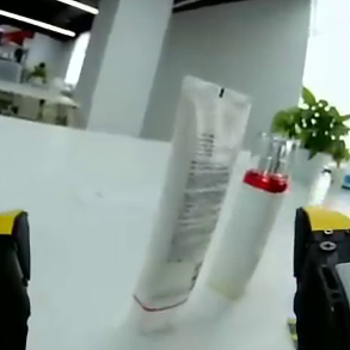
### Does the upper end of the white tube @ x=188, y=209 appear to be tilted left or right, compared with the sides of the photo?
right

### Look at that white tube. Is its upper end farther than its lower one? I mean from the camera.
no

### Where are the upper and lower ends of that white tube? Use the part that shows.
x=221, y=83 and x=145, y=329

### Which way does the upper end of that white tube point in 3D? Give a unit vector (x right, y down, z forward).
x=0.25, y=-0.95, z=-0.19

